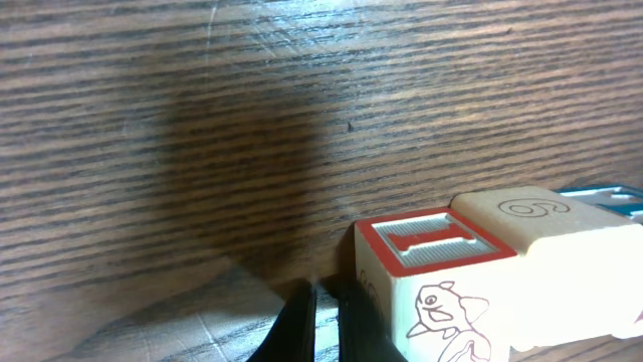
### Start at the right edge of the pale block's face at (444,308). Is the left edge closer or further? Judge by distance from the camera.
Closer

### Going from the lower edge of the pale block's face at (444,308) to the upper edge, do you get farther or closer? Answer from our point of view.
Closer

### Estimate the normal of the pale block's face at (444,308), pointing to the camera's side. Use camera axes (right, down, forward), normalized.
[0.15, 0.23, -0.96]

